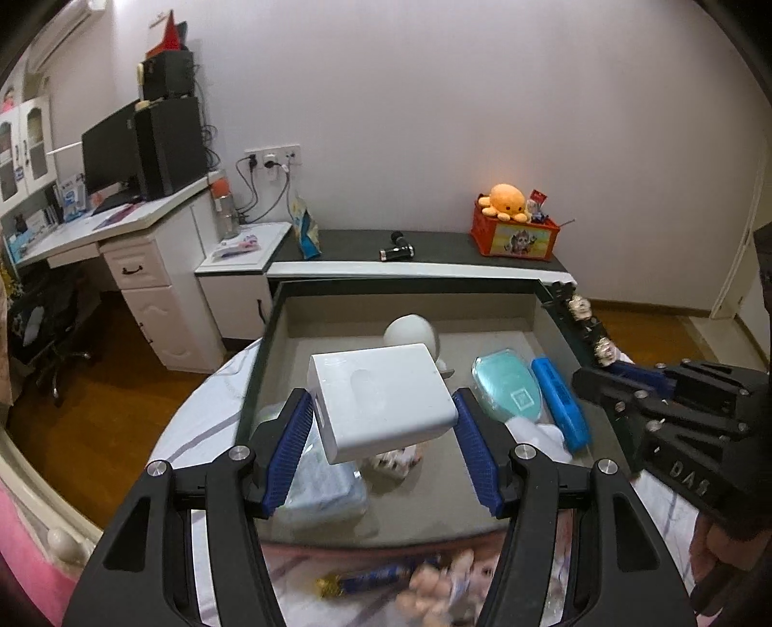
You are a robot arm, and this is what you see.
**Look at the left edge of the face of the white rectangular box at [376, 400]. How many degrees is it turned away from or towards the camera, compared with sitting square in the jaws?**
13 deg towards

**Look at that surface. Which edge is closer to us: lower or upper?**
lower

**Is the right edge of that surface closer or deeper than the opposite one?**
deeper

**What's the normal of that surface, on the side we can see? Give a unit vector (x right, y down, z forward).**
(0.25, -0.67, -0.69)

